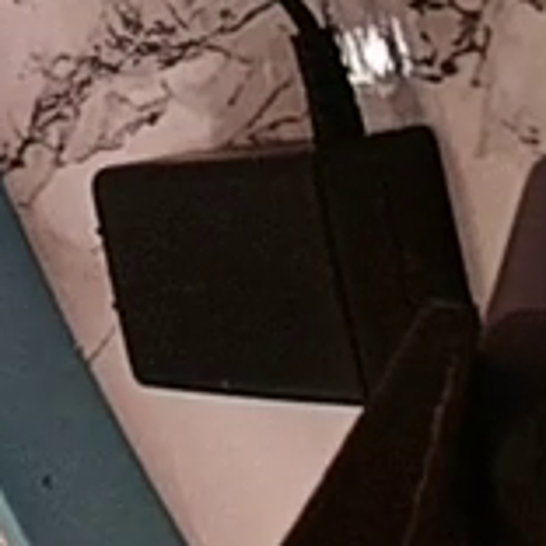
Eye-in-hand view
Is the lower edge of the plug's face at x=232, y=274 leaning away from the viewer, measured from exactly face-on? yes
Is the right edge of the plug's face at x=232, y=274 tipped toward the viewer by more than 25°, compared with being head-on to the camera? yes
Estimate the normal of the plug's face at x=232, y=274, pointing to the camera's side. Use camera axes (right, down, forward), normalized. x=-0.70, y=0.24, z=-0.67
